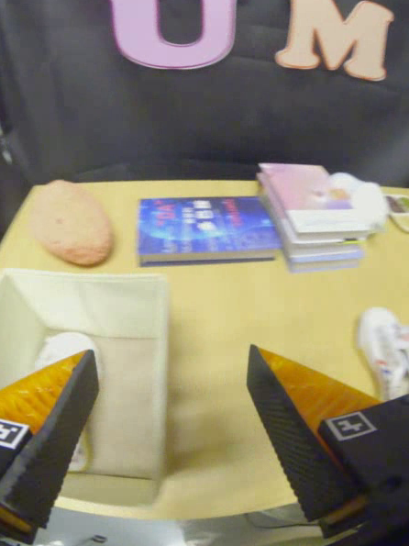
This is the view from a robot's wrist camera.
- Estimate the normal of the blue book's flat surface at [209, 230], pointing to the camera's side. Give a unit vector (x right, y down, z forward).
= [0.09, -0.57, -0.81]
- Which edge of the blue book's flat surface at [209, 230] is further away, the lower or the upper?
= Upper.
